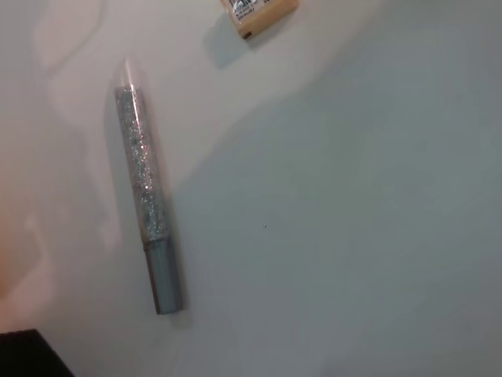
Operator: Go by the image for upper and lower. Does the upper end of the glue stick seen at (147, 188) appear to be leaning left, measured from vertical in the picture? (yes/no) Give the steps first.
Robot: Ends: upper (122, 62); lower (170, 313)
Result: Yes
